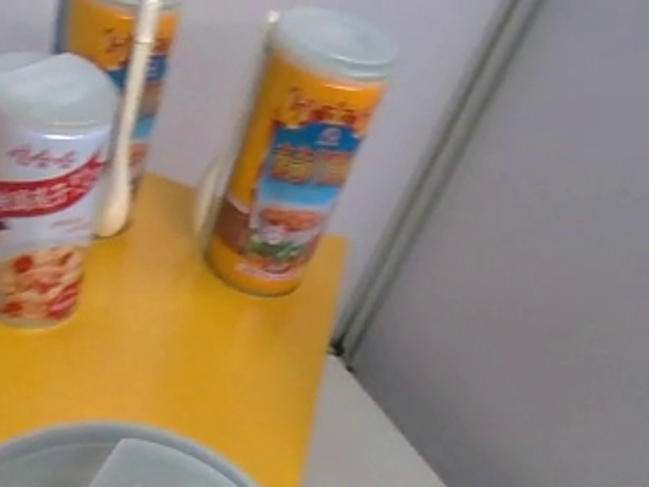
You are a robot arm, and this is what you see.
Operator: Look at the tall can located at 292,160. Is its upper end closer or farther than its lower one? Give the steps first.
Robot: Ends: upper 350,14; lower 241,289
Axis, lower to upper (right, down, forward): (0.36, -0.80, -0.48)
Result: Closer
